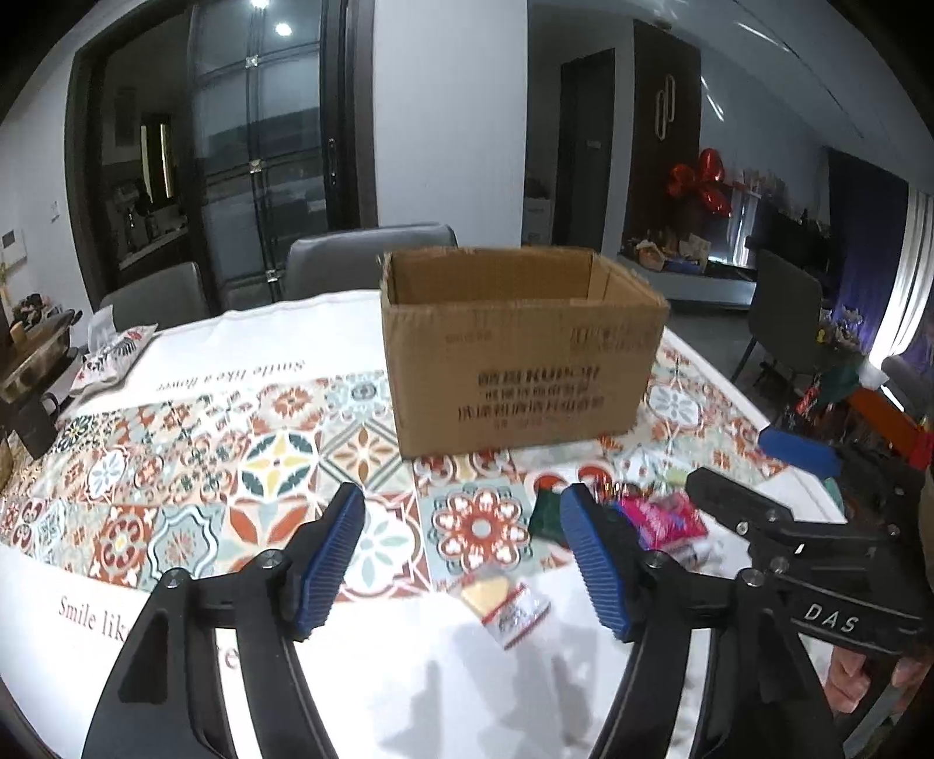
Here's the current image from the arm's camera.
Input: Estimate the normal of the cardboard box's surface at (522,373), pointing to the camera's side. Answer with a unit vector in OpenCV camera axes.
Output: [0.15, 0.60, -0.79]
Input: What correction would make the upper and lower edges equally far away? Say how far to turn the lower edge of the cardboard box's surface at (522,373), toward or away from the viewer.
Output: turn it 37° toward the viewer
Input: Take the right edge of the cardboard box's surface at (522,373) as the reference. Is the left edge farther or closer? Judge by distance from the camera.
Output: closer
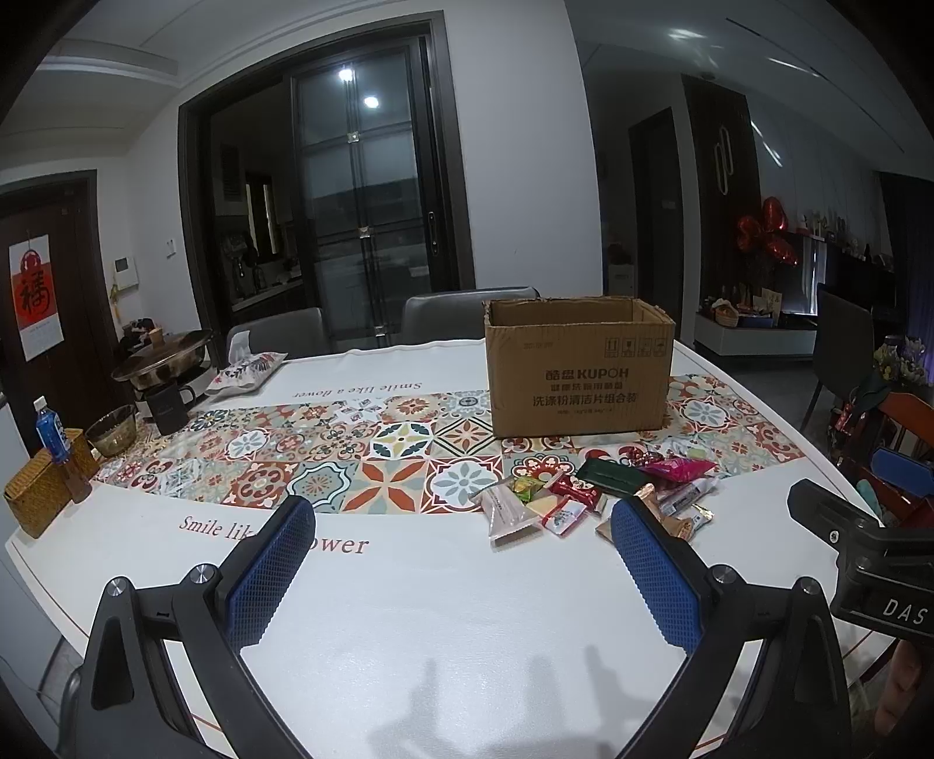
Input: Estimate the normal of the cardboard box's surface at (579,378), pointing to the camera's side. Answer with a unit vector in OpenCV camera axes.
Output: [-0.09, 0.44, -0.90]
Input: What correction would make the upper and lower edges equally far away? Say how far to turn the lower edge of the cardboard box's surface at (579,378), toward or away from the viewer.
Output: turn it 26° toward the viewer
